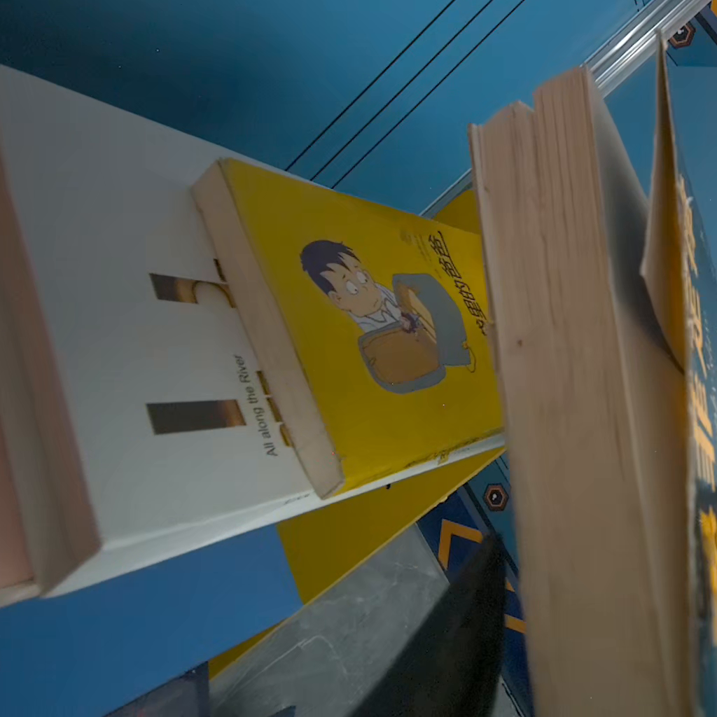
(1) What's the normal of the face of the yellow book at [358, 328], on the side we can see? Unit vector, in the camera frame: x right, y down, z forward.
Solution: x=0.61, y=-0.48, z=-0.63
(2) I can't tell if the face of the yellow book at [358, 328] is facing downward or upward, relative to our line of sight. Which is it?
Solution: up
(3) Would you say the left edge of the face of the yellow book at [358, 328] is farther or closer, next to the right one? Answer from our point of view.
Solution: closer
